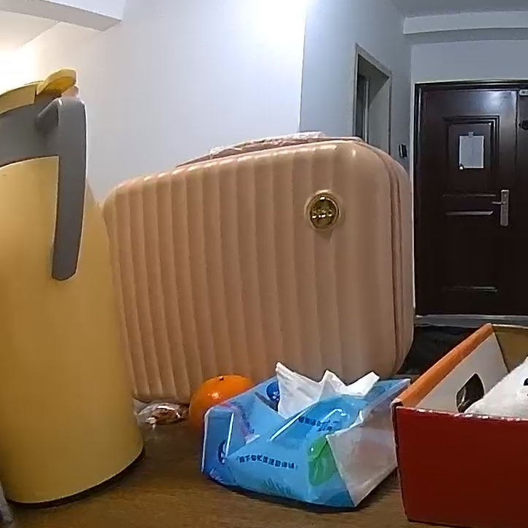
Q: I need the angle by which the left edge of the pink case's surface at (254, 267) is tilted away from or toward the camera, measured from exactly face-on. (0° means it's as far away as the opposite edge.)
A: 27 degrees away from the camera
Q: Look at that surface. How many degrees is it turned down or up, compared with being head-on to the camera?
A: 7 degrees down
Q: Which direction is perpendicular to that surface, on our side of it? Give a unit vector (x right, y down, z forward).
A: (-0.43, 0.10, -0.90)
